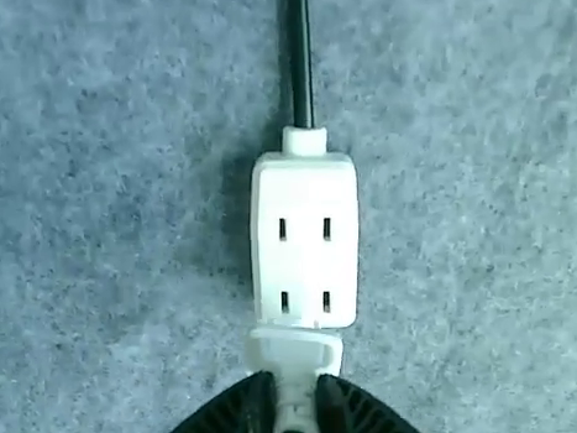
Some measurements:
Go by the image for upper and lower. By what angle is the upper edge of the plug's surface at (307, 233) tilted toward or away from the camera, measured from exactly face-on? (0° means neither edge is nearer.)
Away by 7°.
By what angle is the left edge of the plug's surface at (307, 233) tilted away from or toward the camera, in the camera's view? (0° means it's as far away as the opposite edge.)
Toward by 6°.
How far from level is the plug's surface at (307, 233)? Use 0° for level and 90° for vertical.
26°.
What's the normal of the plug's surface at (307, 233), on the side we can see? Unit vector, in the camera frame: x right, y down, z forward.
x=0.07, y=-0.15, z=-0.99
